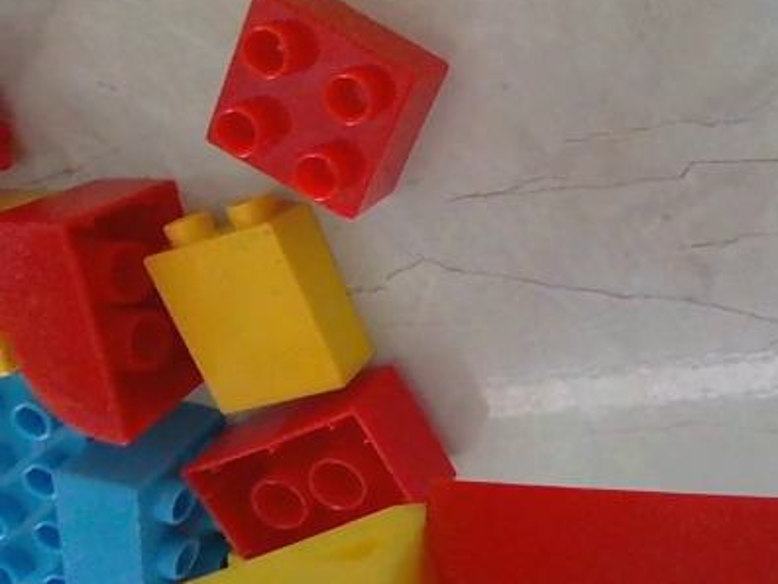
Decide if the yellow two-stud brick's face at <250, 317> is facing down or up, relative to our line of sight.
down
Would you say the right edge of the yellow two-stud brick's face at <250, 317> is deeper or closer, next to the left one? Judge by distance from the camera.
closer
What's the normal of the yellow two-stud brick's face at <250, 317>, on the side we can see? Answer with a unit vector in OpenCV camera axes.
x=-0.35, y=0.38, z=-0.86
